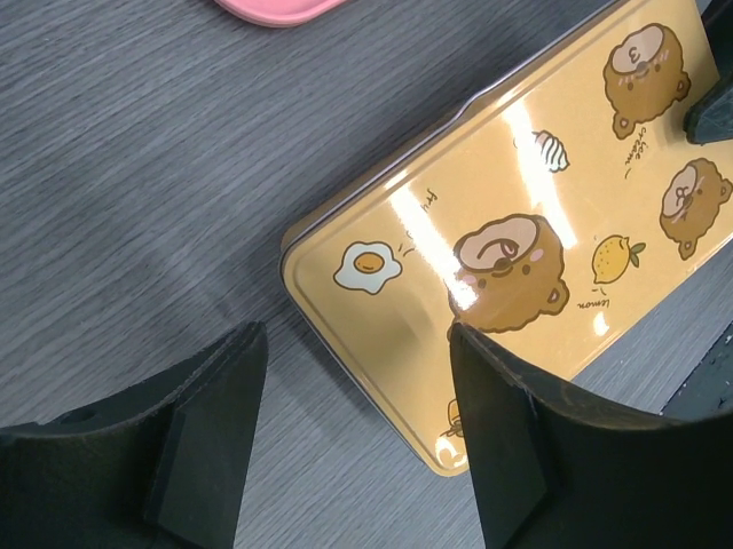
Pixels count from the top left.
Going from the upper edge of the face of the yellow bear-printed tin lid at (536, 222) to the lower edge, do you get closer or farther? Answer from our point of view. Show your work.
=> Normal (right, down, forward): x=0.29, y=0.22, z=-0.93
Result: Farther
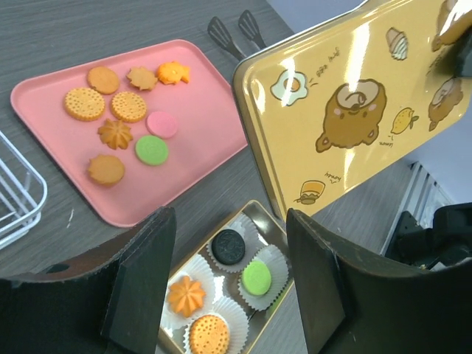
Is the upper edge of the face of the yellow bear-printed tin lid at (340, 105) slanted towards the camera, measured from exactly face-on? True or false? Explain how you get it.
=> Normal (right, down, forward): x=0.41, y=0.39, z=-0.83
Result: True
